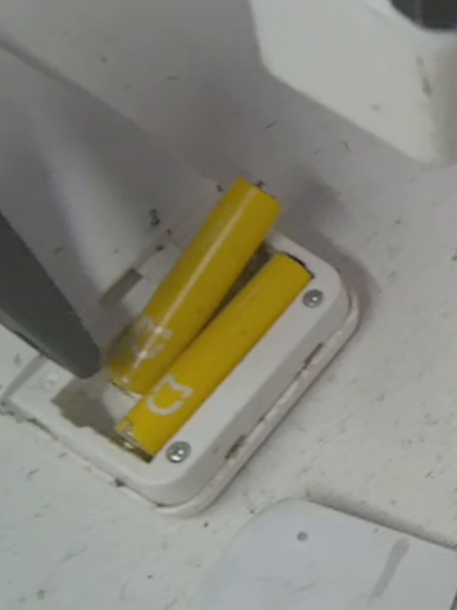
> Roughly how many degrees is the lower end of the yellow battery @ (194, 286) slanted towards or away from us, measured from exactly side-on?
towards us by 1°
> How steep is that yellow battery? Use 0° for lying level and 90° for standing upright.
15°
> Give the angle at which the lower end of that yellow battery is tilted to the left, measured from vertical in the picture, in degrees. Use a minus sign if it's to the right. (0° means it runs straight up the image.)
36
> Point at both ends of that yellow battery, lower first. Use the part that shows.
(121, 387) and (263, 190)
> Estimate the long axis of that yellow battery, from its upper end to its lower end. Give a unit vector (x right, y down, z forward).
[-0.56, 0.83, -0.02]
